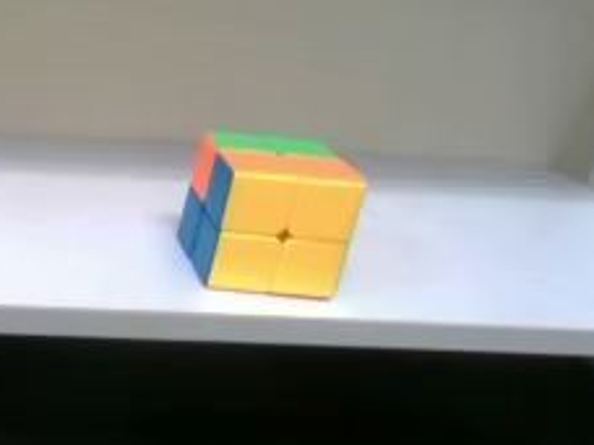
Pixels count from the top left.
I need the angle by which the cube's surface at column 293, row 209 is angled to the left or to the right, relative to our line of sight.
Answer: 17 degrees right
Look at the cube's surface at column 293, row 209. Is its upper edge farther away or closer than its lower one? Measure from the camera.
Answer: closer
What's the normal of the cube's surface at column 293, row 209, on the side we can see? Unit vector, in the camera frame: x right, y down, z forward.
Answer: x=0.28, y=0.36, z=-0.89
